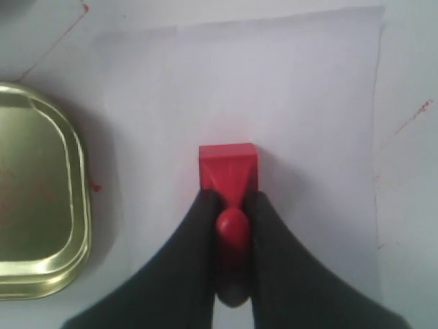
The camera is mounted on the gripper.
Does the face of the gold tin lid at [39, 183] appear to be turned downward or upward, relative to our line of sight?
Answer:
down
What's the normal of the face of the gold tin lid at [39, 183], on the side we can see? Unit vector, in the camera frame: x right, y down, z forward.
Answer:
[0.07, 0.33, -0.94]
